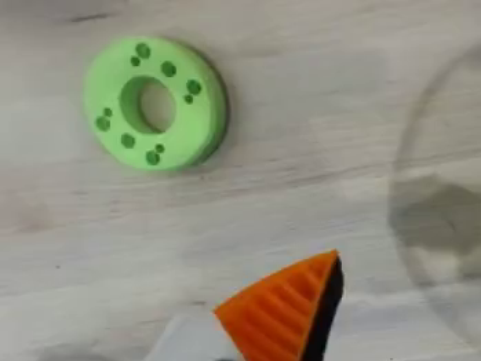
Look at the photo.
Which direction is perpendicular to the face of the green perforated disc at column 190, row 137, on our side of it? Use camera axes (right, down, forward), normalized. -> x=-0.40, y=0.12, z=-0.91
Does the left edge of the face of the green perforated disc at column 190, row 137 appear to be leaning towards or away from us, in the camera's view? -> Away.
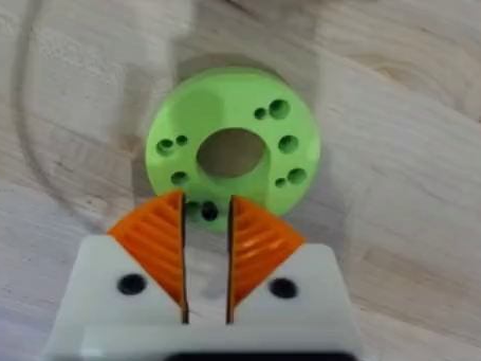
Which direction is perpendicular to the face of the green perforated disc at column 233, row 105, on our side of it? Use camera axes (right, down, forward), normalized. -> x=0.11, y=0.46, z=-0.88
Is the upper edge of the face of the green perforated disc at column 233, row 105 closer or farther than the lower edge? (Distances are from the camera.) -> Closer.
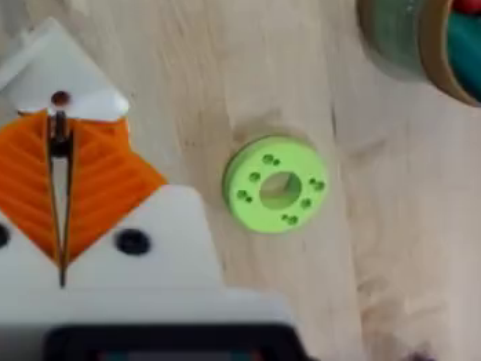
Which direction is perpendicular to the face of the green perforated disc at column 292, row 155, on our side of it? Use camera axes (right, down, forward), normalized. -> x=0.39, y=0.43, z=-0.81
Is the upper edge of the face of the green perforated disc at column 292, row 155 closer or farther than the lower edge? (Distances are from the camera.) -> Closer.
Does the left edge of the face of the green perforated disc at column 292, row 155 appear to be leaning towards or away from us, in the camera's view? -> Towards.
